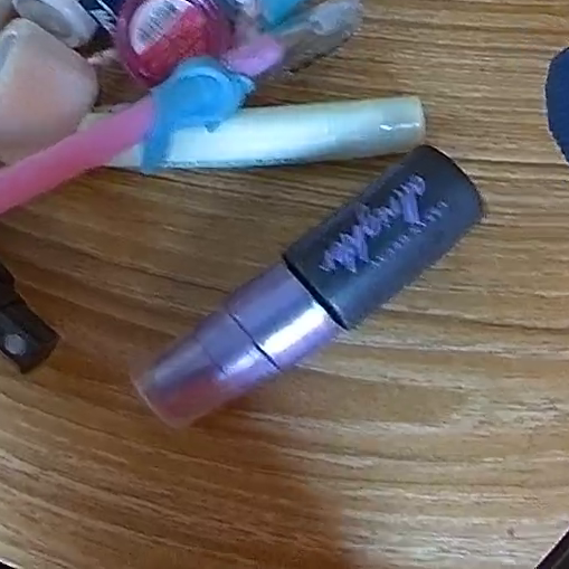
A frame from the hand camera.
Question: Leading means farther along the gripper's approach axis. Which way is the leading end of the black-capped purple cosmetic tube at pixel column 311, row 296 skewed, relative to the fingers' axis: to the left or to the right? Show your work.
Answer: Ends: right column 460, row 168; left column 149, row 406
Axis, left to right (right, down, forward): (0.78, -0.63, -0.03)
Fingers: (-0.03, -0.77, 0.64)
Result: to the right

